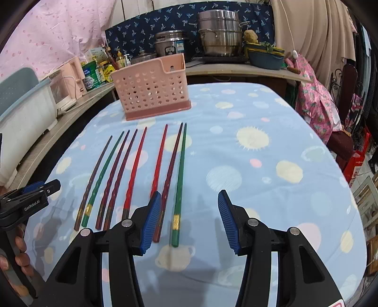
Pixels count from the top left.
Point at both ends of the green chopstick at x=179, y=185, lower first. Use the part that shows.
x=174, y=247 and x=185, y=123
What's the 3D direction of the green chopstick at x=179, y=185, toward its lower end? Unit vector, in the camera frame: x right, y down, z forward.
(-0.03, 0.68, -0.73)
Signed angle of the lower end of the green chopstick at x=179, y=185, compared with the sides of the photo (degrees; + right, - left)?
-5
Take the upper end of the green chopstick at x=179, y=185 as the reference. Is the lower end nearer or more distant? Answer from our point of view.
Nearer.
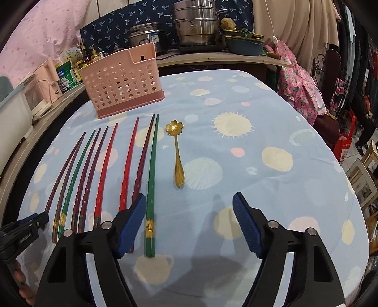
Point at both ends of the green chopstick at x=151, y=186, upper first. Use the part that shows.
x=158, y=114 and x=150, y=257
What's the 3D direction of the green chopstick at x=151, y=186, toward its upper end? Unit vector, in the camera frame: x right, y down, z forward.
(-0.10, -0.71, 0.70)
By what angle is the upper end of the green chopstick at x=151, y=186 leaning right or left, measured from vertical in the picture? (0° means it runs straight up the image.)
3 degrees right.
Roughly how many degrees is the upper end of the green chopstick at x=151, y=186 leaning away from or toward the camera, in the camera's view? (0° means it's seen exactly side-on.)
42 degrees away.
